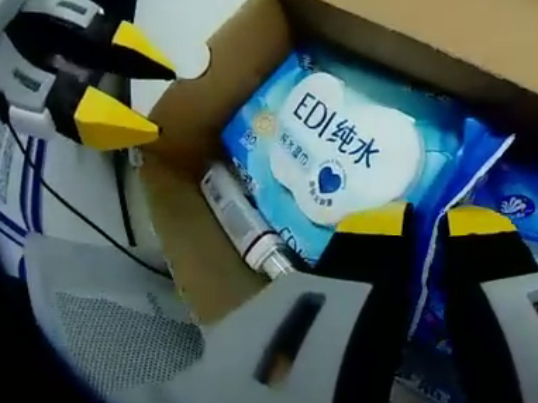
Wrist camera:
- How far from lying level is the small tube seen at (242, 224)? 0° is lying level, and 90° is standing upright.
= 1°.
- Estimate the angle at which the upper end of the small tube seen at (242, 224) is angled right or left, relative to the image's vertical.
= 35° left.
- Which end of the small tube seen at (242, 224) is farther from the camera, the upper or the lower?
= Upper.
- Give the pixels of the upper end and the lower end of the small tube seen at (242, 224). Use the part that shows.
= (207, 167) and (284, 277)
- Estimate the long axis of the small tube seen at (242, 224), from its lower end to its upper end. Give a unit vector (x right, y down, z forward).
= [-0.52, -0.64, 0.57]
